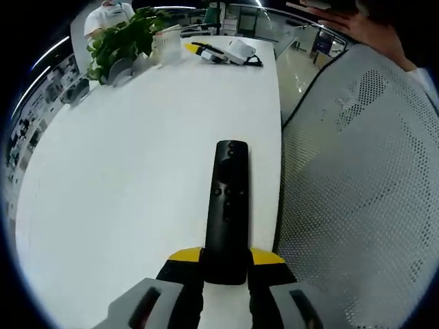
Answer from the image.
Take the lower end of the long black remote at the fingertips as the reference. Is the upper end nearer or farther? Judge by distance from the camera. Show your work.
Ends: upper (233, 140); lower (221, 284)
Axis, lower to upper (right, down, forward): x=0.11, y=-0.83, z=0.55
Result: Farther
